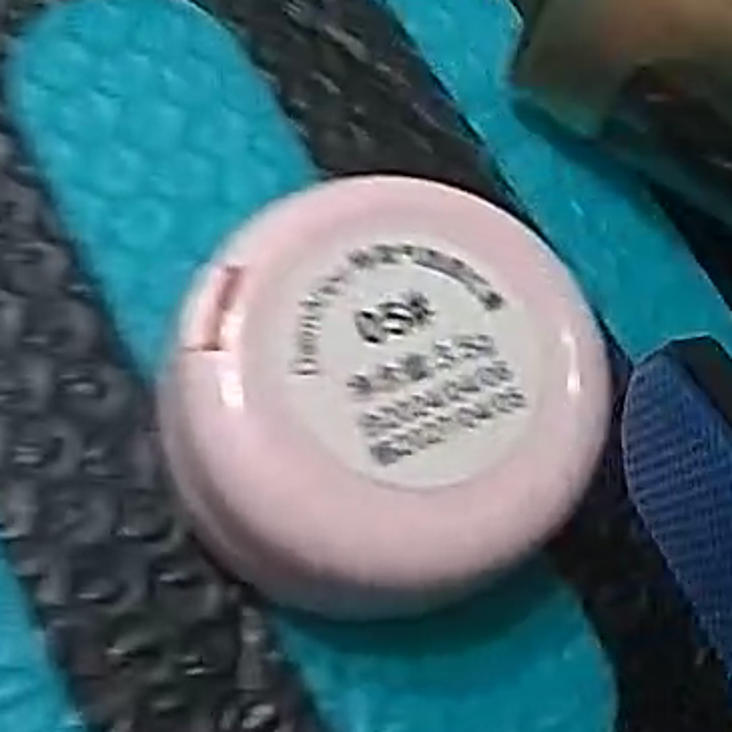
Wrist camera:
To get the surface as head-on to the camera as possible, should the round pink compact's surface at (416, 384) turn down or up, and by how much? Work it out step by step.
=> Normal (right, down, forward): [0.25, -0.34, -0.91]
Result: Turn it 20 degrees down
